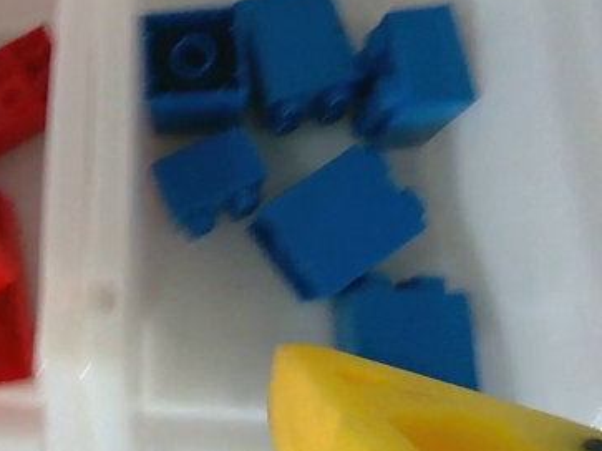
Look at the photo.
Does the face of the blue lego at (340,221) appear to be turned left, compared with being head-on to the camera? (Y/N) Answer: N
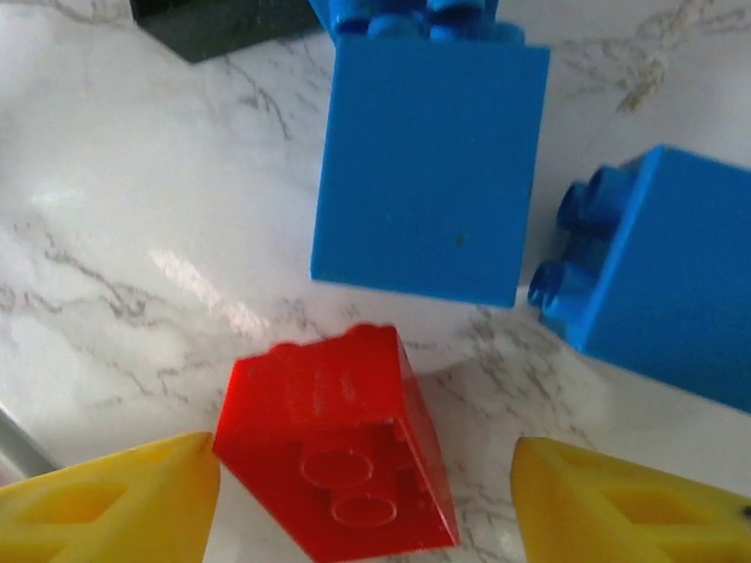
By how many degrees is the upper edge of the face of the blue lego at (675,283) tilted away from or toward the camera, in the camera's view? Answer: Toward by 5°
